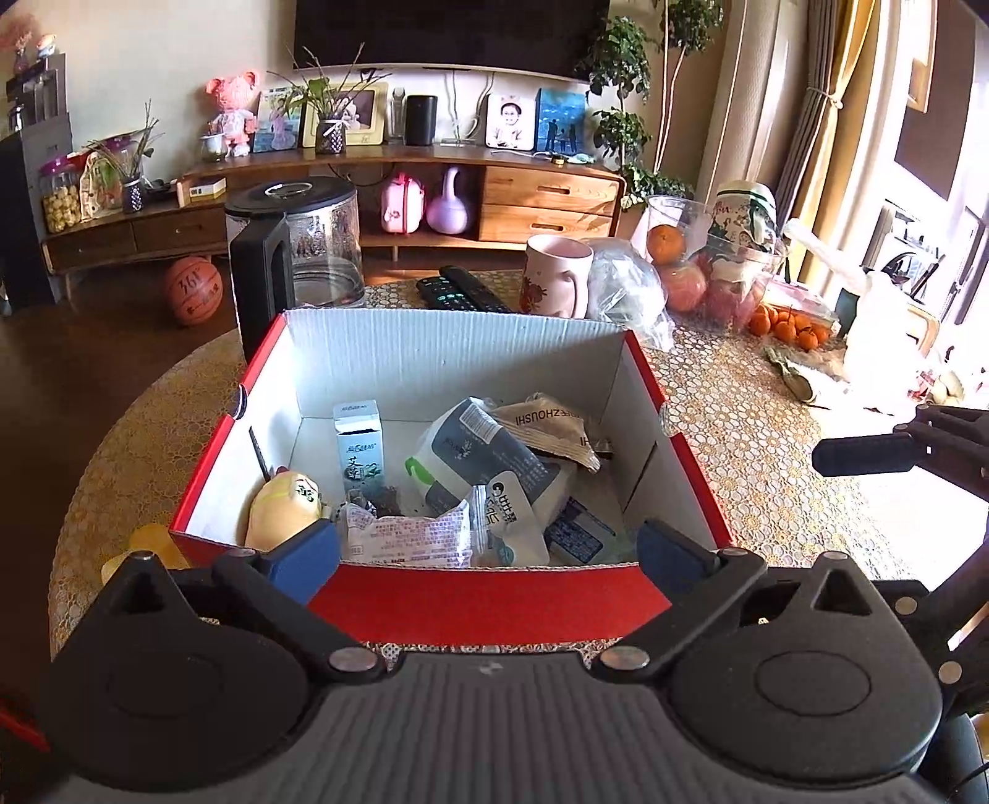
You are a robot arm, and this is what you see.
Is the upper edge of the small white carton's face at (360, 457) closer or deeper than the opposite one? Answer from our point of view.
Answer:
closer
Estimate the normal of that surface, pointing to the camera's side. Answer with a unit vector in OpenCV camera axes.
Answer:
x=0.32, y=0.64, z=-0.70
